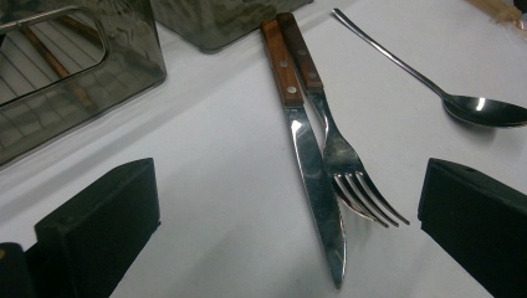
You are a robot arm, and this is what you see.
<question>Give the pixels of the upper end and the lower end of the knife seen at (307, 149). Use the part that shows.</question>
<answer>(268, 20) and (347, 285)</answer>
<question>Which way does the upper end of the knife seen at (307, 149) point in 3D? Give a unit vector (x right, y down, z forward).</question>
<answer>[-0.16, -0.83, 0.54]</answer>
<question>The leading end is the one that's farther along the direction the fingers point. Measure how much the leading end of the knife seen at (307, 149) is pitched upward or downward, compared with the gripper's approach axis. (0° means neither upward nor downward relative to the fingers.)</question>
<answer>39° up</answer>
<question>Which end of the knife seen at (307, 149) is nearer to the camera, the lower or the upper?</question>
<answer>lower</answer>
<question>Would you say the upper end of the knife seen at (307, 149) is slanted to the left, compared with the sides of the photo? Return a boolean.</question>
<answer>true</answer>
